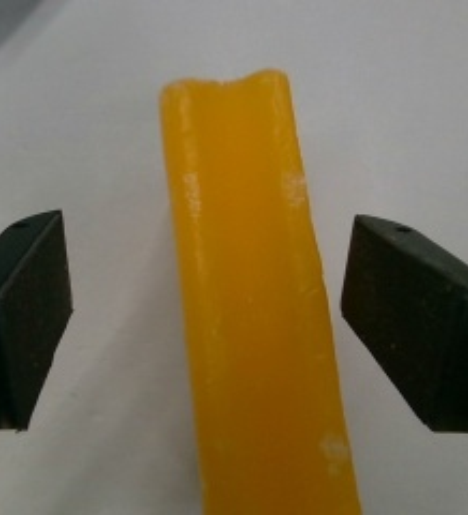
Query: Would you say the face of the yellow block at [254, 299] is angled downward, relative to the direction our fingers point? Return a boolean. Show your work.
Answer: Normal (right, down, forward): [0.04, -0.19, -0.98]
Fingers: [-0.12, -0.30, 0.95]
Result: false
